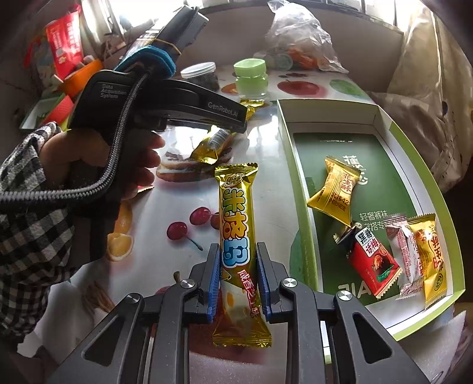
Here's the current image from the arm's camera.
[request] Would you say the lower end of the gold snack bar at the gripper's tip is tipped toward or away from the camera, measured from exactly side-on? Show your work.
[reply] Ends: lower (242, 348); upper (235, 163)
Axis, upper to lower (right, down, forward): [0.03, 0.84, -0.55]
Result: Toward the camera.
